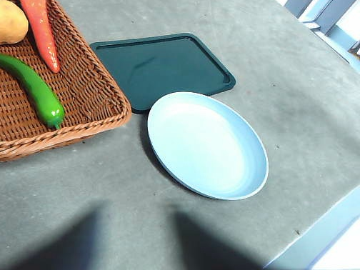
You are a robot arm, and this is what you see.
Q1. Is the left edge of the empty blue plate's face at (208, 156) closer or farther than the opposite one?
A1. Closer

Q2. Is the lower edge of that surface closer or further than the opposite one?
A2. Closer

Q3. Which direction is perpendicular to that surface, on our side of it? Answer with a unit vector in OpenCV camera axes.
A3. x=0.43, y=-0.60, z=-0.68

